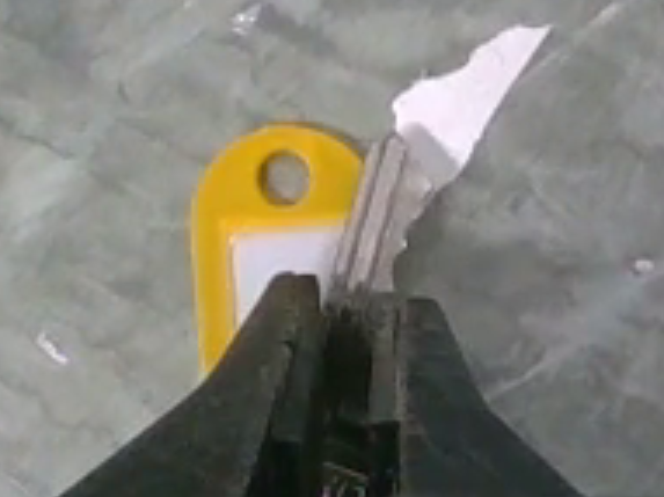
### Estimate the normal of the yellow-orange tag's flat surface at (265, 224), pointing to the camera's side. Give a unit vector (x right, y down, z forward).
x=-0.14, y=0.01, z=-0.99

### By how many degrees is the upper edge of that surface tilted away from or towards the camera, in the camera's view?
Away from the camera by 1°.

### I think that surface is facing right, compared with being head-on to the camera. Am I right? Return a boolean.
False

